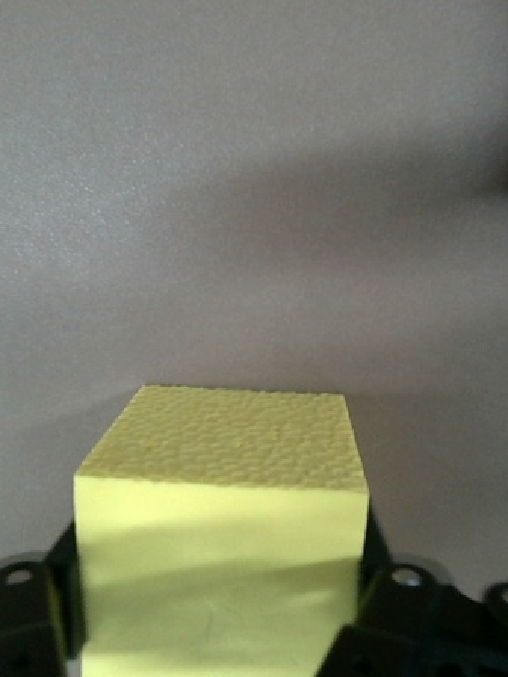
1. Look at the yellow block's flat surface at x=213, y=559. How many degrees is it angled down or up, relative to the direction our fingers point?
7 degrees down.
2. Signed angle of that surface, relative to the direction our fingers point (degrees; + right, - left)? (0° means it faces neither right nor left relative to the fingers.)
-2
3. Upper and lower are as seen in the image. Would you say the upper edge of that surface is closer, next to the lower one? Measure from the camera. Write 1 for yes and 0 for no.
1
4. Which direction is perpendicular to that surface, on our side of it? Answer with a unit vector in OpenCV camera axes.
[-0.05, 0.24, -0.97]
